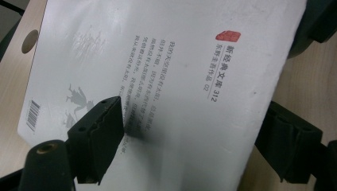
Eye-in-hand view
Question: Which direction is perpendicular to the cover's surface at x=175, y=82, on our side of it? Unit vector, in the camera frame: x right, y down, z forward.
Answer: [-0.49, -0.10, -0.87]

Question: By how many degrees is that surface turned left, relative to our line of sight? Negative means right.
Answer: 28

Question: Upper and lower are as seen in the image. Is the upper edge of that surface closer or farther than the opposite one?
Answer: farther

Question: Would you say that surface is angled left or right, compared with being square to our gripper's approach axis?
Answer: left

